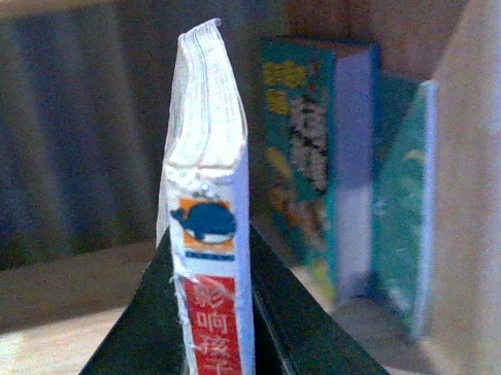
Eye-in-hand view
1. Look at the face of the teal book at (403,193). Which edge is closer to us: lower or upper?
Upper
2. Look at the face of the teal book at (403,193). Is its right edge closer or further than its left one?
Closer
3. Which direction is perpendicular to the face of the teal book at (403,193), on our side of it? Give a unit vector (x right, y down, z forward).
[-0.94, 0.23, -0.27]
